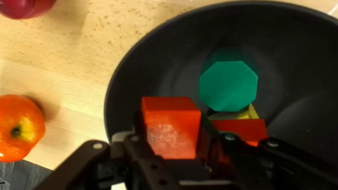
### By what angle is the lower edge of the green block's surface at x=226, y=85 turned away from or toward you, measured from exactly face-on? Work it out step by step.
Normal (right, down, forward): (-0.19, 0.45, -0.87)
Result: away by 25 degrees

